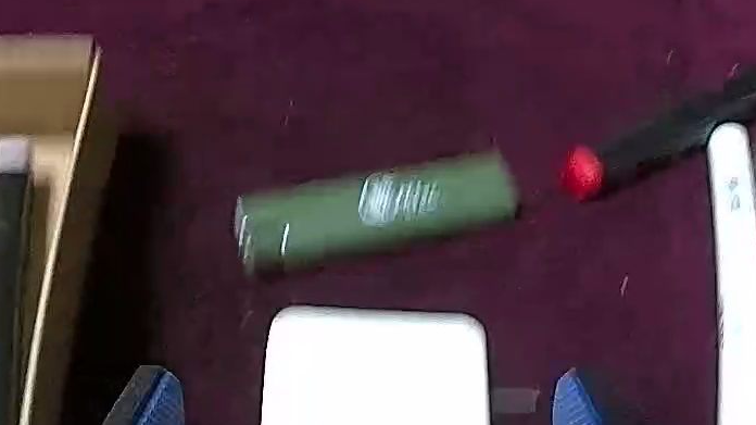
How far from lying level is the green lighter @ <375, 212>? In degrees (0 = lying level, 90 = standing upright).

1°

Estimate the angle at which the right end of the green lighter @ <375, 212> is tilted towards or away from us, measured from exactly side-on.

away by 15°

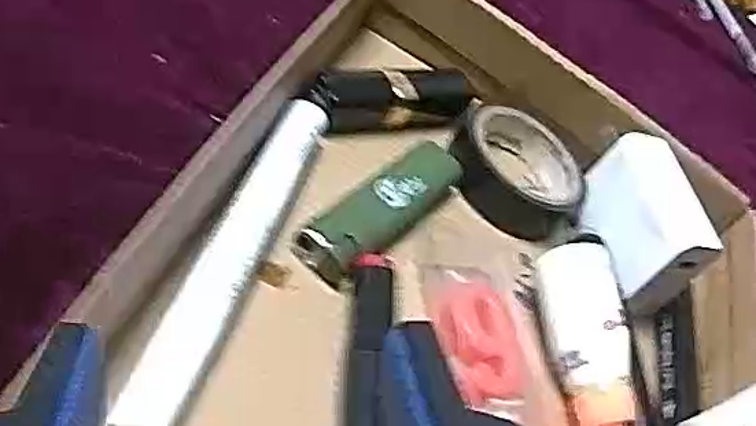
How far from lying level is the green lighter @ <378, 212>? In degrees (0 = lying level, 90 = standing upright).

2°

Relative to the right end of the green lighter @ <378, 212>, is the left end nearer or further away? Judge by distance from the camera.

nearer

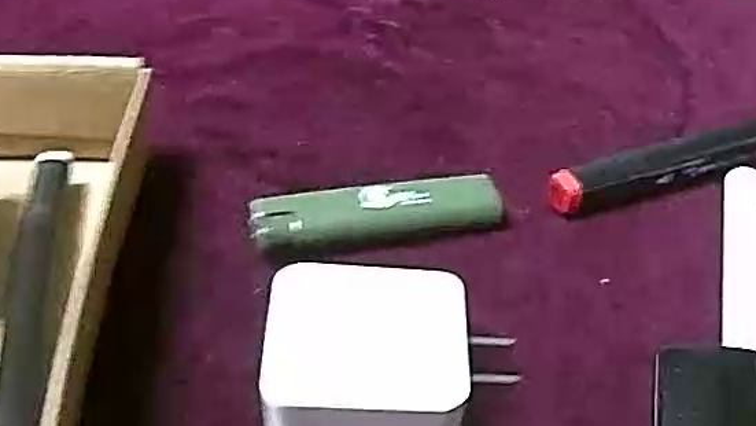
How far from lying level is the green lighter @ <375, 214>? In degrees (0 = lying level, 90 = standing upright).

1°

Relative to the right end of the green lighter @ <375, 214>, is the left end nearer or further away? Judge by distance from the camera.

nearer

